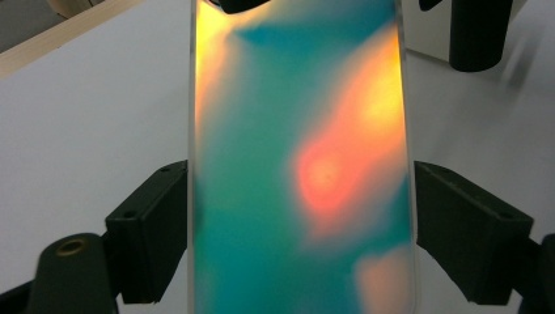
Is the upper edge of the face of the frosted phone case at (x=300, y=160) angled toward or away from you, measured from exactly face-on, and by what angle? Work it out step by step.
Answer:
Normal (right, down, forward): [0.05, -0.06, -1.00]
Result: 3 degrees away from me
